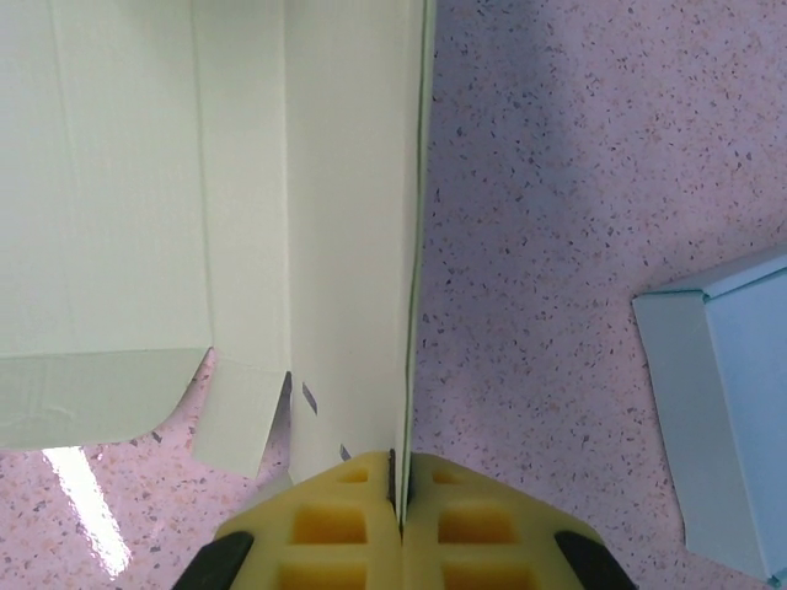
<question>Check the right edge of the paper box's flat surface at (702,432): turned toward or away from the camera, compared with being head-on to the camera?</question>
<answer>toward the camera</answer>
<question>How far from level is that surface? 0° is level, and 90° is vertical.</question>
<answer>82°</answer>
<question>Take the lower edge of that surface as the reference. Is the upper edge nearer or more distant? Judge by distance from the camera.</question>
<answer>nearer</answer>
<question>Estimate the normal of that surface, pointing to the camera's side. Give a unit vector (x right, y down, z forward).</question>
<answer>(-0.89, 0.27, -0.37)</answer>
